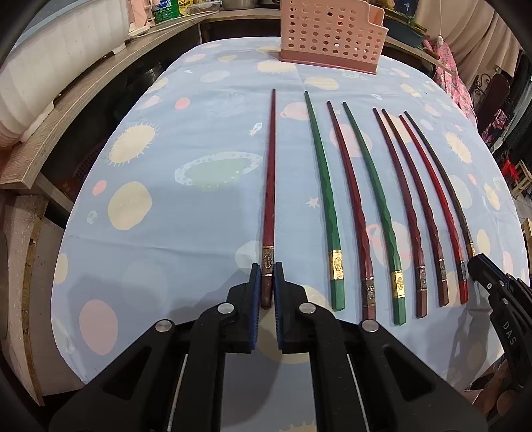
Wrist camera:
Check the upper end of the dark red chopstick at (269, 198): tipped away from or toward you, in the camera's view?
Away

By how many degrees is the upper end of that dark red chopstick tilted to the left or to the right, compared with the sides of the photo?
2° right

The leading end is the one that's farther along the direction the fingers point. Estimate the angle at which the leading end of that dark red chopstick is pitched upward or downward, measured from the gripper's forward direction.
48° up

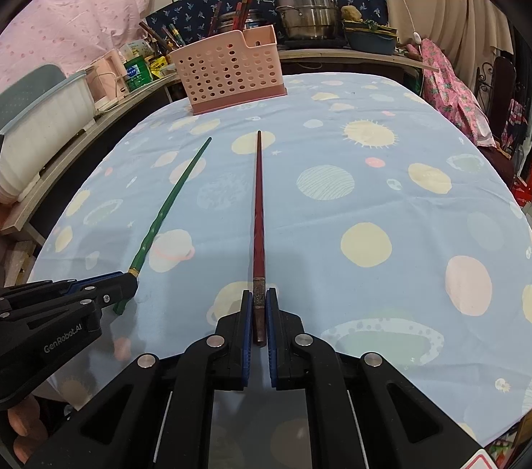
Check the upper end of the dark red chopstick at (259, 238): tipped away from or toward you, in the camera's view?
Away

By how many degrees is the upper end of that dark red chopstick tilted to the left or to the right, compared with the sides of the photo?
0°

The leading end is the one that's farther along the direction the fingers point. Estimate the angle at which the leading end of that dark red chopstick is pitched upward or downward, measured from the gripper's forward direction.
37° up

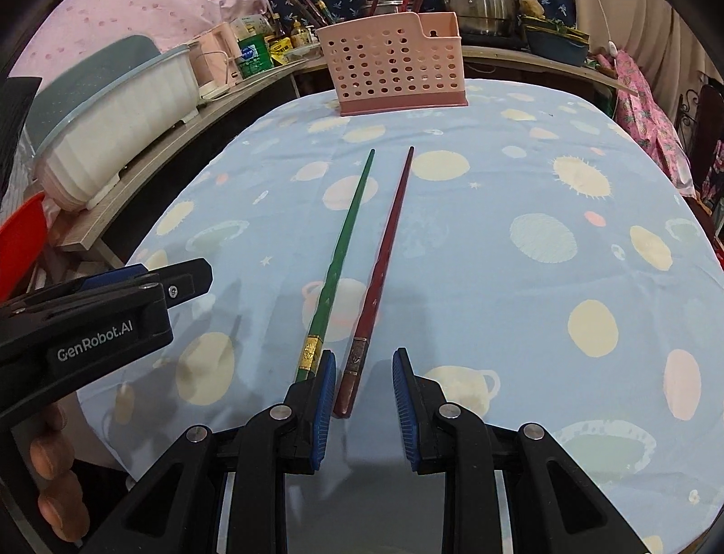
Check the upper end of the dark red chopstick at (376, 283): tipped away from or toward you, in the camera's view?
Away

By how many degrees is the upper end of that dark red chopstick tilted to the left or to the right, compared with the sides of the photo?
15° right

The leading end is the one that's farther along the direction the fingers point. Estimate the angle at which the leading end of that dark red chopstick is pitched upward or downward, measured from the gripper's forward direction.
42° up

